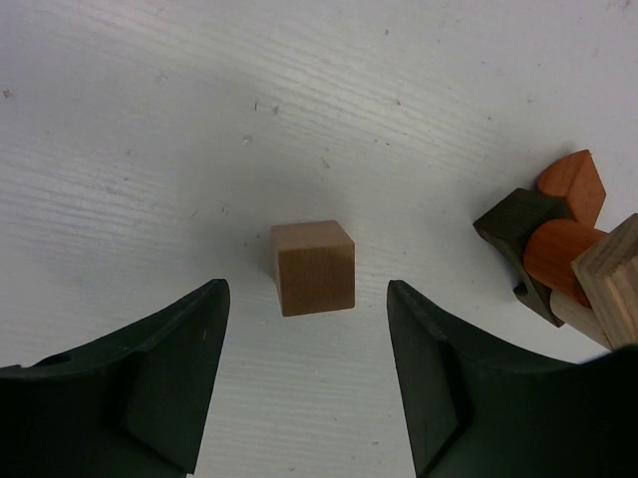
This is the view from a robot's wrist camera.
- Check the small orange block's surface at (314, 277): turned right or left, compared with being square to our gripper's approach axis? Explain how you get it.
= Normal (right, down, forward): [0.19, 0.33, -0.92]
Fingers: [0.00, -0.74, 0.67]
Result: Right
